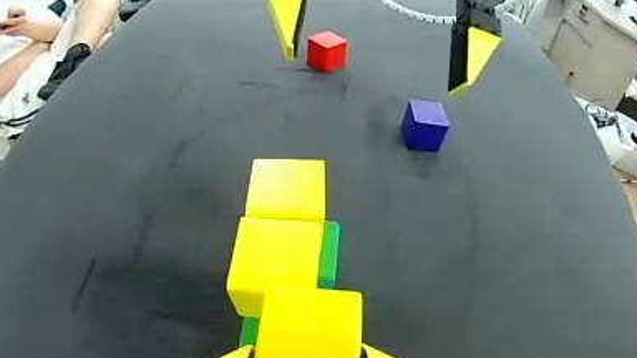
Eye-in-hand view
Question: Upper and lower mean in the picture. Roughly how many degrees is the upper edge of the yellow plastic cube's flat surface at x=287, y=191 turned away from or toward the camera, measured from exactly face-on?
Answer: Away from the camera by 37°.

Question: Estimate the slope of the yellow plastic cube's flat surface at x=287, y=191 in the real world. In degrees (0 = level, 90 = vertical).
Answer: 2°.

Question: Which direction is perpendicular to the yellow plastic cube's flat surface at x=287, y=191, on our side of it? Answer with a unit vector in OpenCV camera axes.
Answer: x=0.05, y=-0.62, z=-0.78

